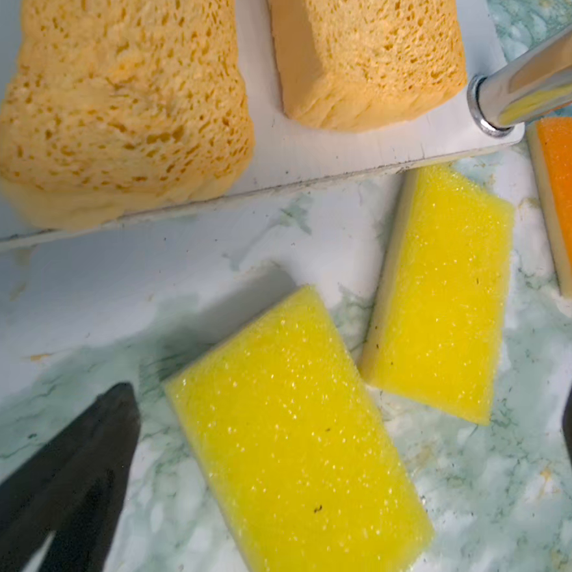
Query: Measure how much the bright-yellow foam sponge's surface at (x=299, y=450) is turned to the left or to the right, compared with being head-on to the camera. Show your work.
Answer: Normal (right, down, forward): x=0.32, y=-0.04, z=-0.95
Result: 22 deg right
